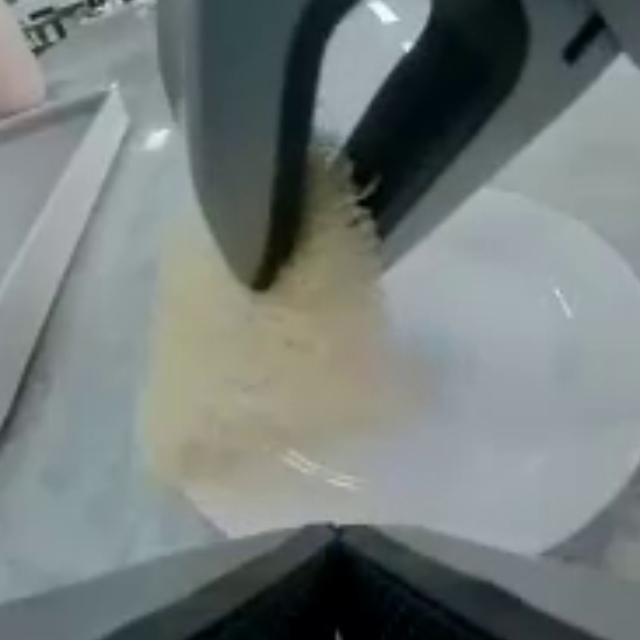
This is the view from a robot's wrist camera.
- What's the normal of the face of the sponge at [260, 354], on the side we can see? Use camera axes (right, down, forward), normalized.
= [-0.22, -0.25, -0.94]
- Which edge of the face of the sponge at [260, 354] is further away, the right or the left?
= Left.
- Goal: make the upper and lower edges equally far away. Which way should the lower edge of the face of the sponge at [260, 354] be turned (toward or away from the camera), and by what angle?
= Turn it away from the camera by 12°.
